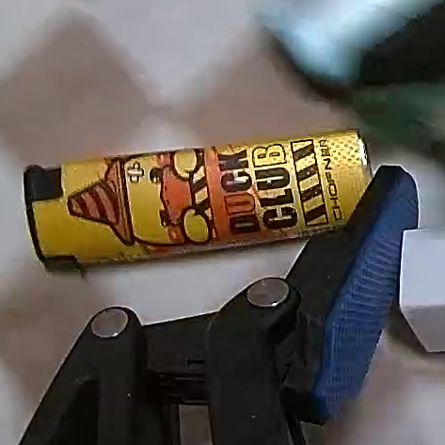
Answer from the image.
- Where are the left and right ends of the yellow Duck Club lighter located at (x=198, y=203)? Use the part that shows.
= (x=28, y=228) and (x=373, y=170)
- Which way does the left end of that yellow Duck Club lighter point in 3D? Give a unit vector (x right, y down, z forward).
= [-0.96, 0.20, 0.19]
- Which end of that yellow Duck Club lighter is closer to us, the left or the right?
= right
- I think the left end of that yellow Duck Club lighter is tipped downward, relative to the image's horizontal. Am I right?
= yes
